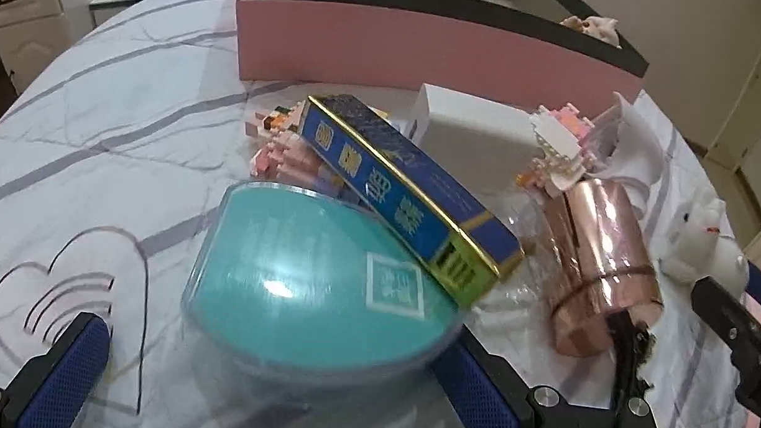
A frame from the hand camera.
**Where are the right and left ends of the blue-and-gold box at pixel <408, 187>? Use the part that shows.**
<501, 283> and <307, 98>

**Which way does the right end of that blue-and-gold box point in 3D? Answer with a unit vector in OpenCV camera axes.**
(0.64, 0.66, -0.40)

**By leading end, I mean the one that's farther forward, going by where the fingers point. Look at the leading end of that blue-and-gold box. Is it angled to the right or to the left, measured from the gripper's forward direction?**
Left

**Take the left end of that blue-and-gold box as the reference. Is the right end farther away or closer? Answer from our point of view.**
Closer

